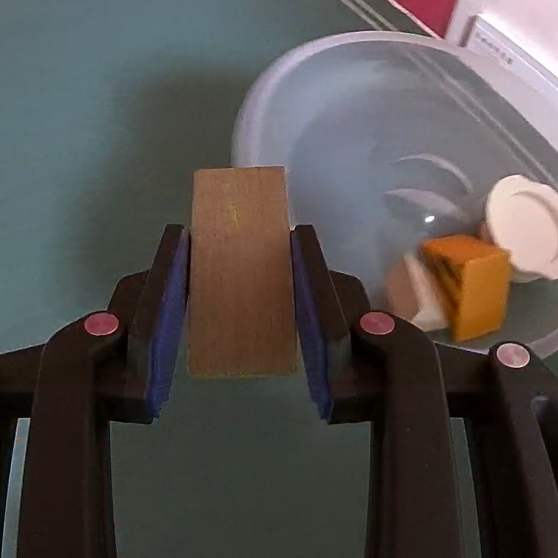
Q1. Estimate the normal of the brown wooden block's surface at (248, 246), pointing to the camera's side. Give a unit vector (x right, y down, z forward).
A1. x=0.07, y=-0.32, z=-0.94

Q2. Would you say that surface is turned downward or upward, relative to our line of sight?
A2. Upward

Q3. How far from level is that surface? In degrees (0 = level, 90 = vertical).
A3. 7°

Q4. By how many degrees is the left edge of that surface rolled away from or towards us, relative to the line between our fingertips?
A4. Away from us by 1°

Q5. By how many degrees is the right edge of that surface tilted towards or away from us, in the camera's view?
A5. Away from us by 1°

